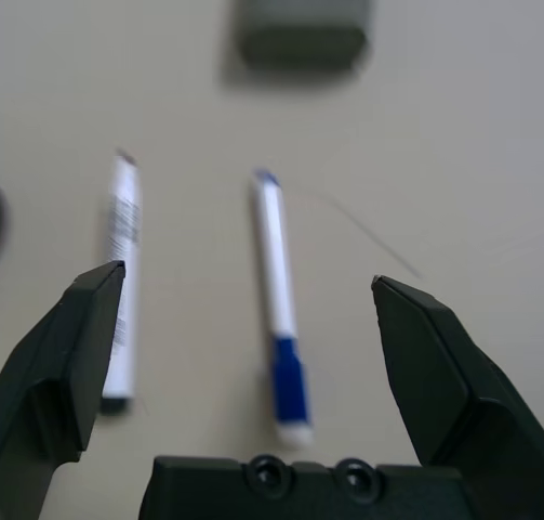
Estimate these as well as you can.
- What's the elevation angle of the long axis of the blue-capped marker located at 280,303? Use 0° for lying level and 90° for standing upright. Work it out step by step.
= Ends: lower 295,447; upper 266,169
Axis, upper to lower (right, down, forward): [0.10, 0.97, -0.22]
Up: [0.01, -0.22, -0.98]
Result: 0°
